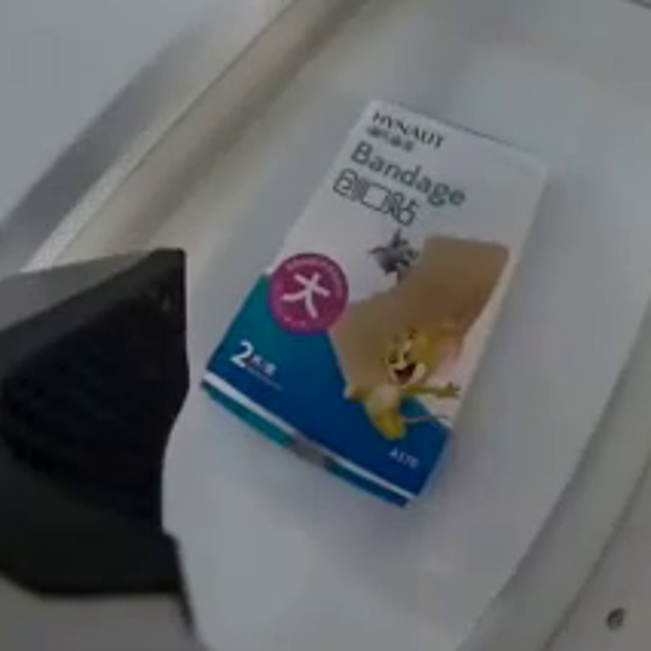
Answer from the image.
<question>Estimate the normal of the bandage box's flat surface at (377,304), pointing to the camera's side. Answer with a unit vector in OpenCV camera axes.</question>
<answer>[-0.27, -0.11, -0.96]</answer>
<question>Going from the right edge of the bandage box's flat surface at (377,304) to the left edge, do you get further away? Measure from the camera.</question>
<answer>yep</answer>
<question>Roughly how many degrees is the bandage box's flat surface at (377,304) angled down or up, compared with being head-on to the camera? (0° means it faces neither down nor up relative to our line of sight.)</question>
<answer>up by 9°</answer>
